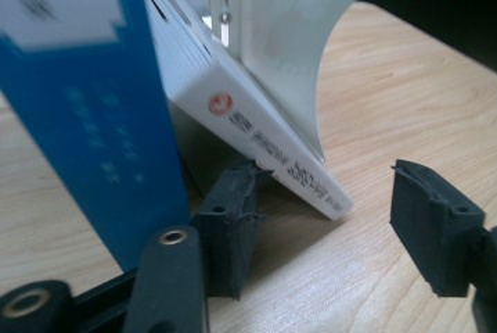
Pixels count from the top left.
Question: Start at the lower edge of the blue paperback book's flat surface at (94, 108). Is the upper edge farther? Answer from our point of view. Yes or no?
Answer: No.

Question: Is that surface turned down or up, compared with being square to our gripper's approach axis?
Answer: Down.

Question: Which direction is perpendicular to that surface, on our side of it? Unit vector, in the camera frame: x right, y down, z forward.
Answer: [0.41, 0.66, -0.63]

